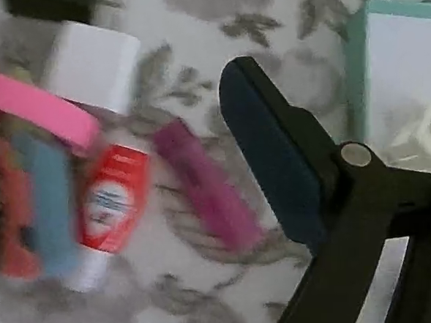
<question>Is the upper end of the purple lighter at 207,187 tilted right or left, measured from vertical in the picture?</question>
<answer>Left.</answer>
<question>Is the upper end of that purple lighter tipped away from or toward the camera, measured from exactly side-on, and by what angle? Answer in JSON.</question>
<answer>{"direction": "toward", "degrees": 5}</answer>
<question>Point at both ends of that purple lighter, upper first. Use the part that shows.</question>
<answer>165,125 and 248,249</answer>
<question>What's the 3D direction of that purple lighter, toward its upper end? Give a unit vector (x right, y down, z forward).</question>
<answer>x=-0.57, y=-0.82, z=-0.04</answer>
